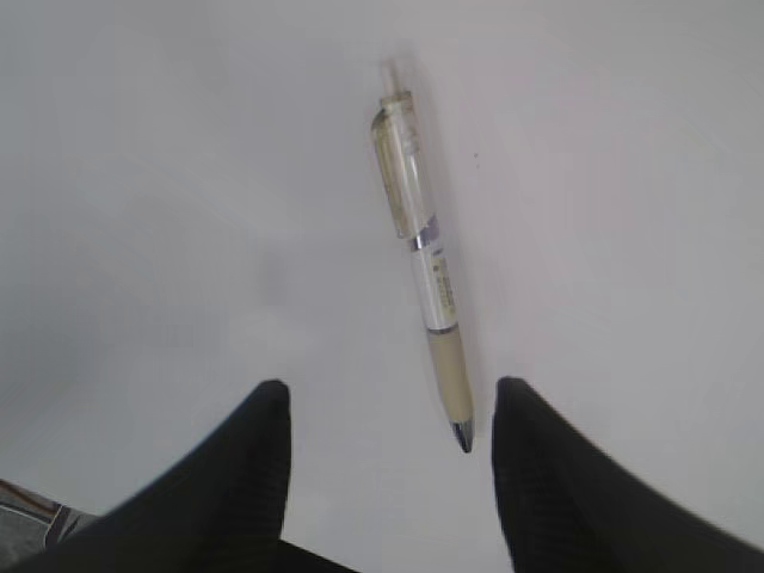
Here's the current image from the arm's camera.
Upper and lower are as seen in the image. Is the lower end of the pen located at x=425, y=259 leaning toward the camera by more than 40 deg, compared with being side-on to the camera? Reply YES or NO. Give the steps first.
Ends: lower x=471, y=451; upper x=380, y=69
Axis, upper to lower (right, down, forward): (0.24, 0.92, 0.31)
Result: NO
